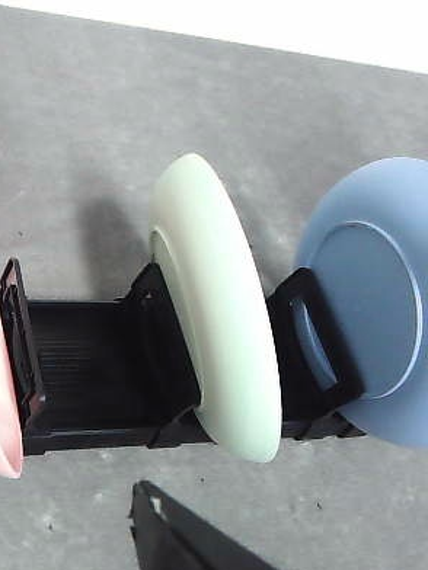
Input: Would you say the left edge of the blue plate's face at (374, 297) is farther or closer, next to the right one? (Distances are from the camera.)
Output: farther
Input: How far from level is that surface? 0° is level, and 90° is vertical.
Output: 79 degrees
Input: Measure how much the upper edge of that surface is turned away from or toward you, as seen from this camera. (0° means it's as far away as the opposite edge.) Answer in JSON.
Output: {"direction": "toward", "degrees": 7}
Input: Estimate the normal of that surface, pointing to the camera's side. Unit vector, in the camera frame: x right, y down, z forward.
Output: (-0.89, 0.07, -0.45)
